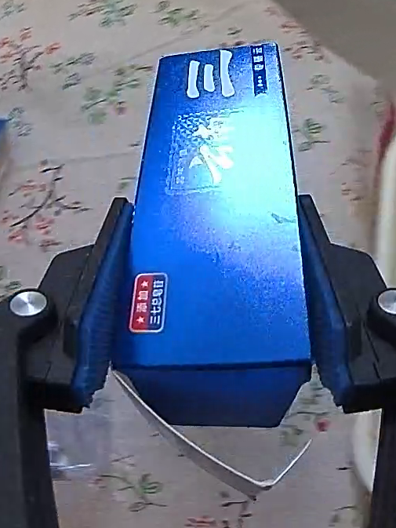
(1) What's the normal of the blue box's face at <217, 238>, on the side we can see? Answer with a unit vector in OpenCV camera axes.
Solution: (-0.18, -0.51, -0.84)
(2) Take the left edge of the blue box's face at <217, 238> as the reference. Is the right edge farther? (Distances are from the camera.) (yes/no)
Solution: No
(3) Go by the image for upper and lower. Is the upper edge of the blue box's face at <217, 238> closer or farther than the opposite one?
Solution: Farther
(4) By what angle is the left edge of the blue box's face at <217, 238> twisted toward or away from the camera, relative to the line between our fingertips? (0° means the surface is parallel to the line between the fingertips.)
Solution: 9 deg away
